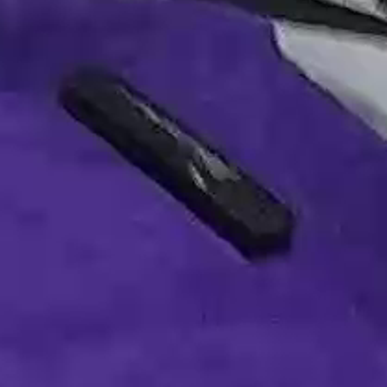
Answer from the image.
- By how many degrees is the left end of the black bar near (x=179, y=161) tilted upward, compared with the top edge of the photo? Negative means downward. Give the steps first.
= Ends: left (x=67, y=74); right (x=287, y=253)
Result: 39
